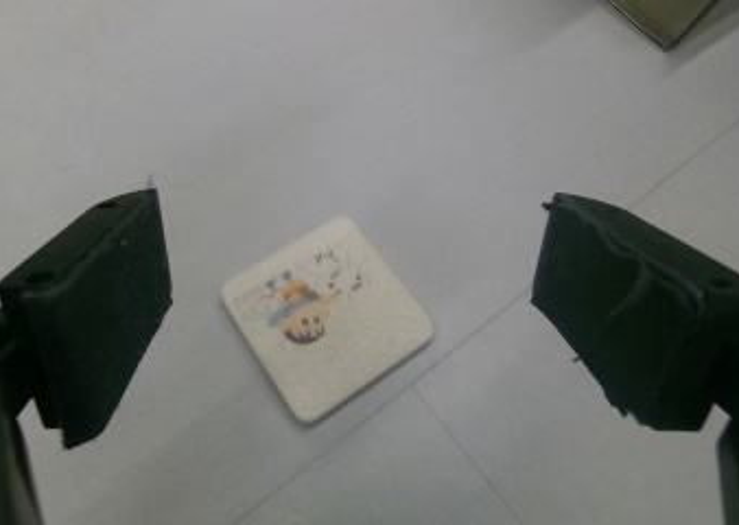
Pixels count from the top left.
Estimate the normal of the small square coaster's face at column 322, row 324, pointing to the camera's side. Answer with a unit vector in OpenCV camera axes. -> [0.11, -0.40, -0.91]
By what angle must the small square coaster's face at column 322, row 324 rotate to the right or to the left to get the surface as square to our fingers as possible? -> Turn it 1° to the left
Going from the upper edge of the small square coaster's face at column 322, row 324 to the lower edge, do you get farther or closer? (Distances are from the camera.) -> Closer
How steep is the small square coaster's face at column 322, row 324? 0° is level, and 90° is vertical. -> 0°
